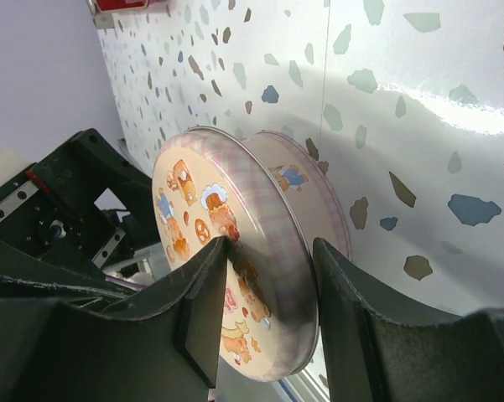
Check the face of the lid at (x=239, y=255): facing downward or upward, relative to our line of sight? Down
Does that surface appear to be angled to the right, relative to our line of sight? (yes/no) No
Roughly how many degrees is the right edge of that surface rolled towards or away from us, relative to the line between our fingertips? 47 degrees towards
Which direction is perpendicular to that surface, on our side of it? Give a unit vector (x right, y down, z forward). [-0.77, 0.23, -0.59]
